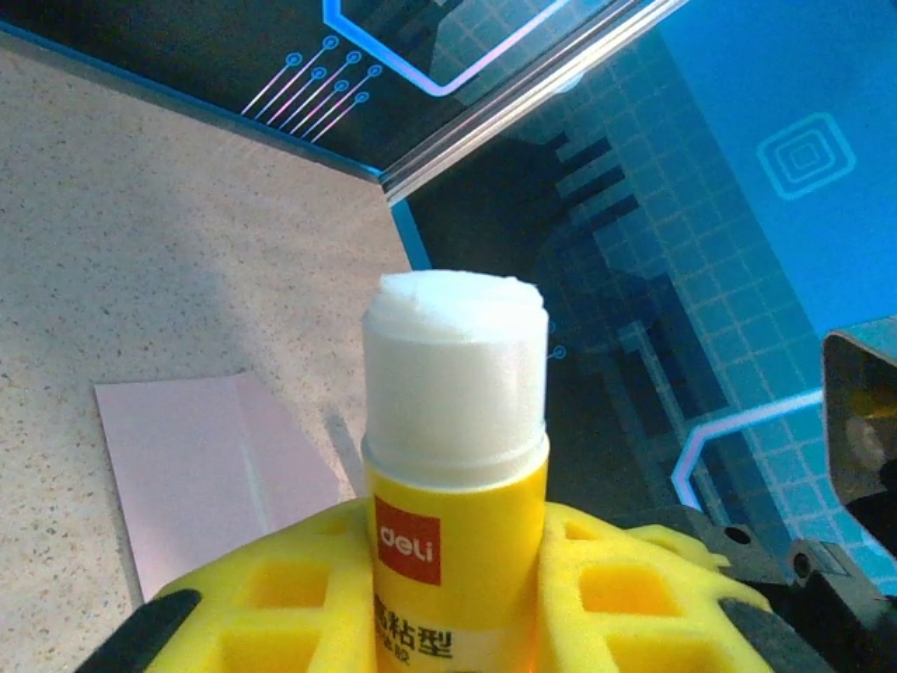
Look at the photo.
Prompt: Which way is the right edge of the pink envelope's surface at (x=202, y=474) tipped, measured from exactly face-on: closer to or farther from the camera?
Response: Farther from the camera.

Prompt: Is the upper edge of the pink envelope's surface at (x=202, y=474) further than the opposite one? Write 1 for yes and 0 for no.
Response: 1

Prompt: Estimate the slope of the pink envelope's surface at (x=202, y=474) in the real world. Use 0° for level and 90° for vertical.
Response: 1°.

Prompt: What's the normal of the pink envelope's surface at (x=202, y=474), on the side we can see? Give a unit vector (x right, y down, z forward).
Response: (0.79, -0.40, -0.47)

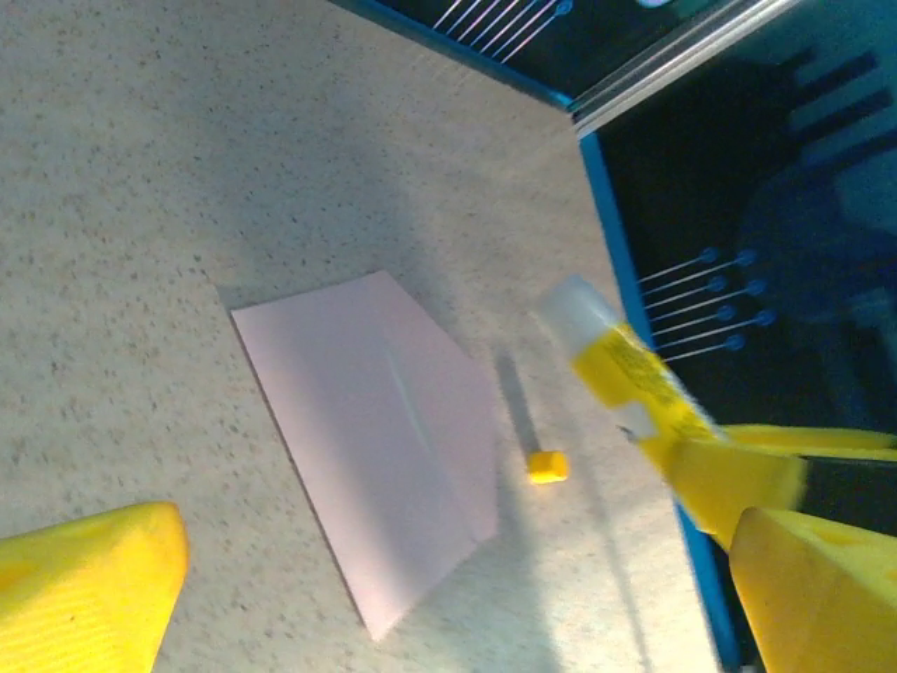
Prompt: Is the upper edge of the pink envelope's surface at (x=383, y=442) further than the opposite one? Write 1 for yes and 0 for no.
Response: 1

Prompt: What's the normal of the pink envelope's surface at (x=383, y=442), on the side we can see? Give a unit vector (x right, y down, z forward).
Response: (0.66, -0.28, -0.69)

